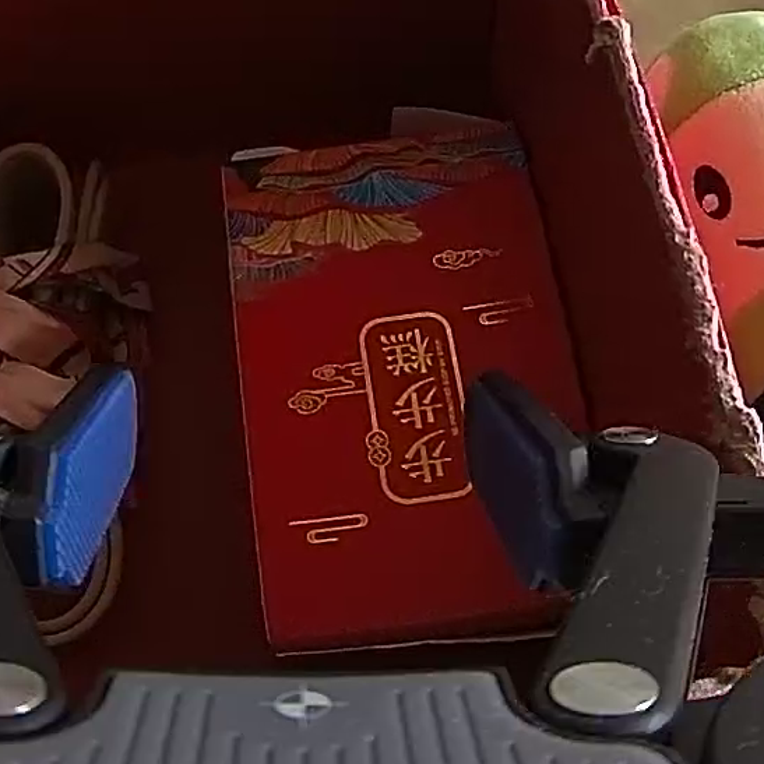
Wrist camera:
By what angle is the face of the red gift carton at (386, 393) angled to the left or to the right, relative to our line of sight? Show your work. Normal (right, down, forward): x=0.00, y=-0.36, z=-0.93
Result: 0 degrees.
